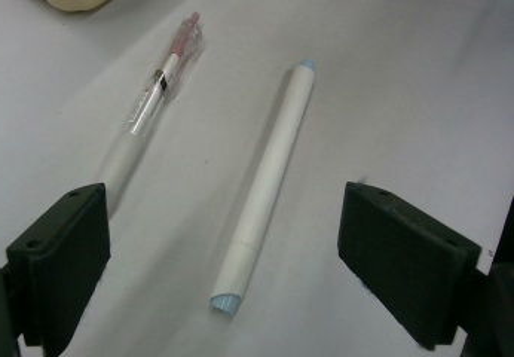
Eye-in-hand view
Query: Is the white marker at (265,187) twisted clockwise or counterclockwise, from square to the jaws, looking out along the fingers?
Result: Clockwise.
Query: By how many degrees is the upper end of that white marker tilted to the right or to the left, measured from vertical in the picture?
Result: 18° to the right.
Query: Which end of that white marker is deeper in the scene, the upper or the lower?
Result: The upper end.
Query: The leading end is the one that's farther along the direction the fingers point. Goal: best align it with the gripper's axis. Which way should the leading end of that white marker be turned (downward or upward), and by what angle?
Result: Turn it 45° downward.
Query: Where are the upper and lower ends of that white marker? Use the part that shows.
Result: (307,59) and (224,311)
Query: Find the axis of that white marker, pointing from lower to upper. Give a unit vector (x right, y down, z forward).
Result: x=0.28, y=-0.83, z=0.48
